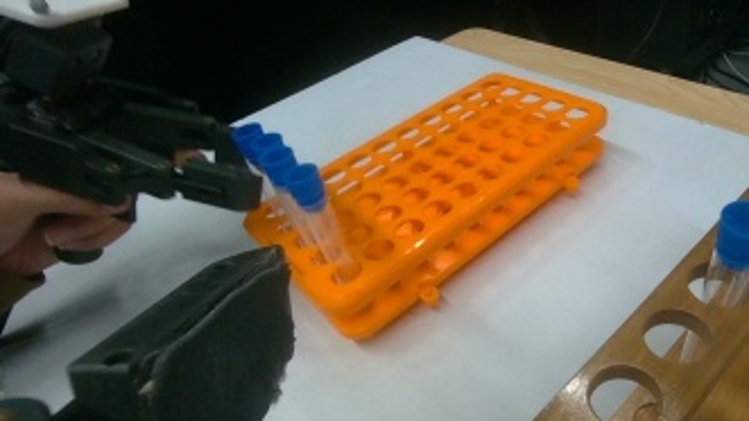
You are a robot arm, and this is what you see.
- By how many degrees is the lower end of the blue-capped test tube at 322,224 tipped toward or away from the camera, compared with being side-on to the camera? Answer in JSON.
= {"direction": "away", "degrees": 42}
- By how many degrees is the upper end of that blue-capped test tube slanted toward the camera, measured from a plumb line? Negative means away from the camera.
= 6
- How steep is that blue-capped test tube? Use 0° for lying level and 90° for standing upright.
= 84 deg.
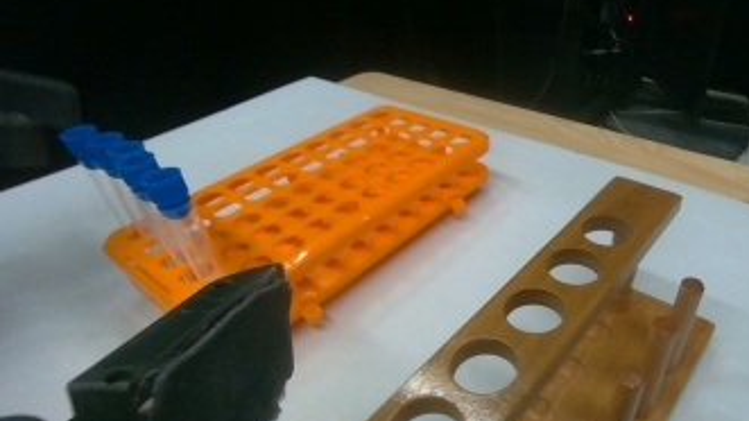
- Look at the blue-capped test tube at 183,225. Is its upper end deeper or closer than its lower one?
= Closer.
